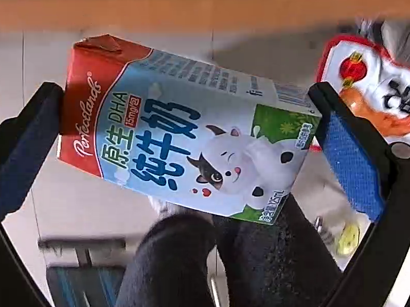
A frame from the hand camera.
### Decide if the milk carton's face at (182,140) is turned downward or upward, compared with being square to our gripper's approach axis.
Upward

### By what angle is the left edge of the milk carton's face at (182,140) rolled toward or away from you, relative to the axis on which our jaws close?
Away from me by 8 deg

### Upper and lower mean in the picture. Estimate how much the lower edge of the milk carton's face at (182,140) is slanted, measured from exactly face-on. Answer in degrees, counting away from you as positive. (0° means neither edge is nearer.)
26

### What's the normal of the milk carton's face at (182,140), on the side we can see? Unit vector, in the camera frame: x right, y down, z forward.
x=-0.05, y=0.47, z=-0.88

